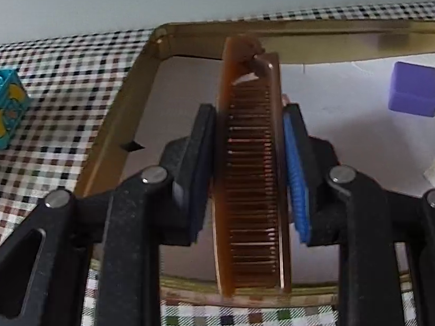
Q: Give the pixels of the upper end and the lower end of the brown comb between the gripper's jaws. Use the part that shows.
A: column 249, row 35 and column 251, row 296
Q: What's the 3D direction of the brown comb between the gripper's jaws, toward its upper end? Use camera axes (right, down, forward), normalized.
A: [0.05, -0.95, 0.32]
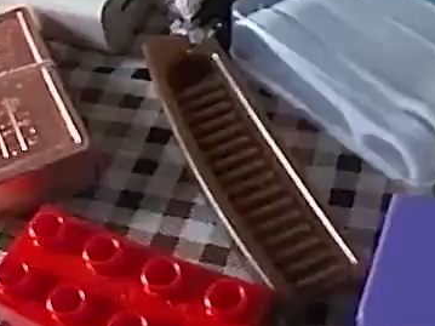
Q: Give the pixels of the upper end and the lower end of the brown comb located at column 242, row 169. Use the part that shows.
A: column 164, row 32 and column 325, row 302
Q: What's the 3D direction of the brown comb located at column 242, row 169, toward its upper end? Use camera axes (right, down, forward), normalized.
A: [-0.40, -0.73, 0.55]
